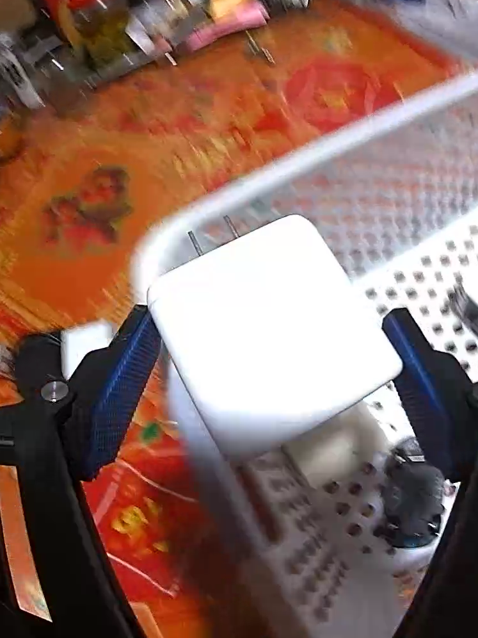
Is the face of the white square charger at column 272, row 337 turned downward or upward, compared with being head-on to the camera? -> up
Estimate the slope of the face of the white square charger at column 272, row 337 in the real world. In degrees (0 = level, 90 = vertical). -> 10°
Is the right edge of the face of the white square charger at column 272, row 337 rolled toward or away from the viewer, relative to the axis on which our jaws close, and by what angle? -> toward by 5°
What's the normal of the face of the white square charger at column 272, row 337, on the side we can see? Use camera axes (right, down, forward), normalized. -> (-0.15, -0.26, -0.95)
